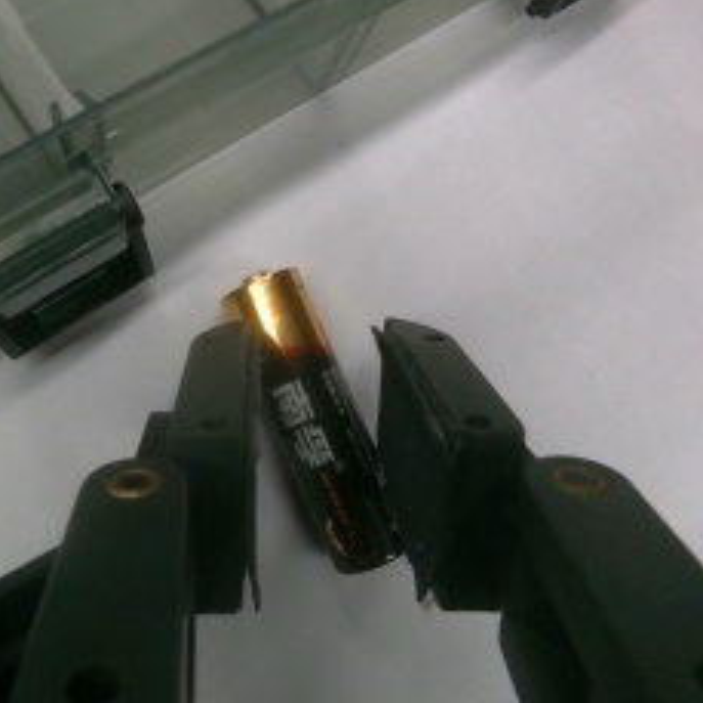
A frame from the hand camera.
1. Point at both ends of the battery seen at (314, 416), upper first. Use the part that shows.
(266, 271) and (365, 570)
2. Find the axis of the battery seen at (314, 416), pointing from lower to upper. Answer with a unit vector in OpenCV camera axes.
(-0.31, -0.95, -0.07)
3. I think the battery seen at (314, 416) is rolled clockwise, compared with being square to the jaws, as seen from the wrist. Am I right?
No
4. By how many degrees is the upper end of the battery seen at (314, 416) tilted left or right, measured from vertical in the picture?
18 deg left
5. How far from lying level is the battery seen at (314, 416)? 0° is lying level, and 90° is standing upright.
3 deg
